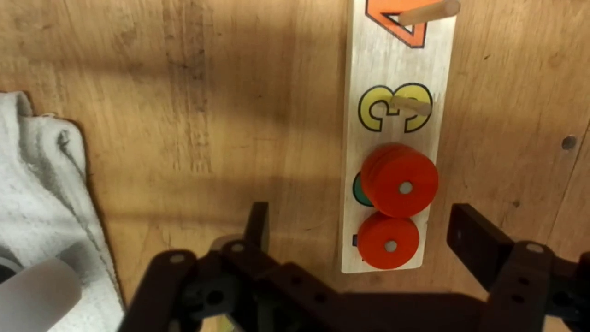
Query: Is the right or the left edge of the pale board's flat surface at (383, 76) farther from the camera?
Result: right
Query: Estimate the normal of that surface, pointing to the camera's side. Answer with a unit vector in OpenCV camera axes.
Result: (0.11, 0.31, -0.94)
